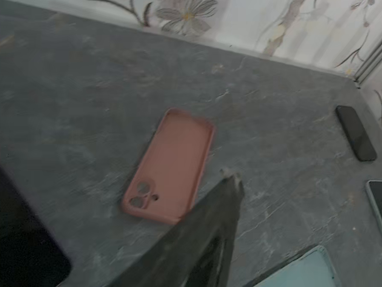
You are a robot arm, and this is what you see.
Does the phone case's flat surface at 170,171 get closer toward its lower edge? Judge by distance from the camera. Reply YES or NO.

YES

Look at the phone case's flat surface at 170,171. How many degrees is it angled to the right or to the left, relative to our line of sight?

23 degrees right

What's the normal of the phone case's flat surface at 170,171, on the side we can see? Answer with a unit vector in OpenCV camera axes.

[0.37, -0.55, -0.75]

